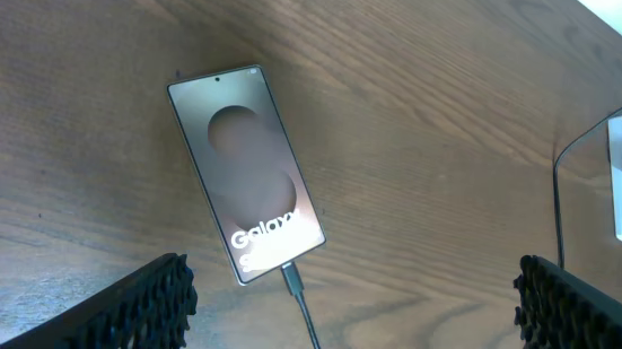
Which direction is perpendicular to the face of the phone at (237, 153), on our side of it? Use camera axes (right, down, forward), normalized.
x=0.38, y=-0.04, z=-0.93

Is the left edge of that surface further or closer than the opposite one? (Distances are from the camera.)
Closer.

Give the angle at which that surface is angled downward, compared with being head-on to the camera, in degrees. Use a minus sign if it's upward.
-5

